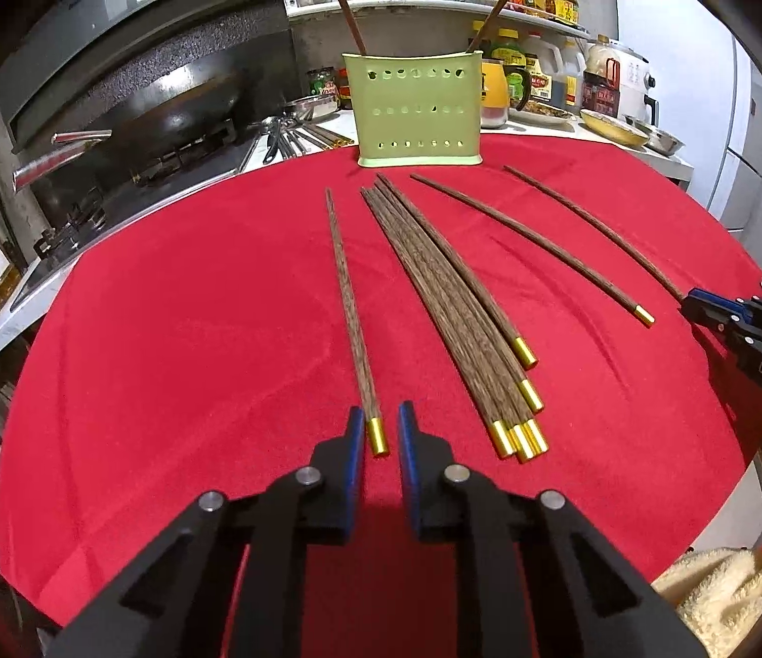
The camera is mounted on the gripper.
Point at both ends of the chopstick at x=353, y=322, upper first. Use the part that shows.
x=327, y=188 and x=382, y=456
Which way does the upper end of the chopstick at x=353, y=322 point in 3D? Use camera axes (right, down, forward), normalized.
(-0.21, -0.74, 0.64)
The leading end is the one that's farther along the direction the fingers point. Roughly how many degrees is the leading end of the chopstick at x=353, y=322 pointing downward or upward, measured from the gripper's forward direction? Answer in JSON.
{"direction": "up", "degrees": 36}
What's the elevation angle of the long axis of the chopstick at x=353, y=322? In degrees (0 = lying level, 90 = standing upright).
1 degree
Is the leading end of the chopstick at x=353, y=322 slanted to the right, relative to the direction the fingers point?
no
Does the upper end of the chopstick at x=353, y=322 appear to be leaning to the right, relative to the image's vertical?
no
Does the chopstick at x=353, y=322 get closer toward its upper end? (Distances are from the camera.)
no
